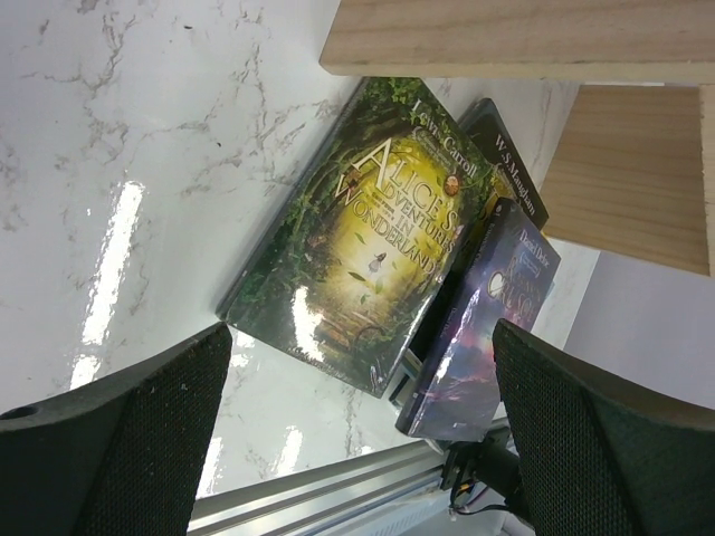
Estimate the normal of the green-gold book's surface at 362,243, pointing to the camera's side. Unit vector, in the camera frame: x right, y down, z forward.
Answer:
[0.56, 0.18, -0.81]
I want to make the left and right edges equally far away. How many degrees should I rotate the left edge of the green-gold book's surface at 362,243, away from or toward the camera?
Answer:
turn it away from the camera by 35 degrees
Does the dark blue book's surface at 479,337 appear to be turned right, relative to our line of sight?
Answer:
yes
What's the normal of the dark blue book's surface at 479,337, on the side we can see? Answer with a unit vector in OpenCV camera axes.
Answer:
[0.66, 0.27, -0.70]
